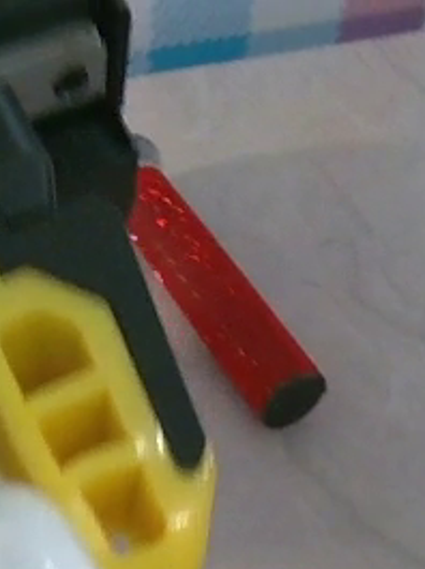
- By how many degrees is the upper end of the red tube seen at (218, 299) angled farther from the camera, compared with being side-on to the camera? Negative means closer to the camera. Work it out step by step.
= Ends: upper (129, 179); lower (304, 415)
Axis, lower to upper (right, down, forward): [-0.48, -0.63, 0.62]
Result: 38
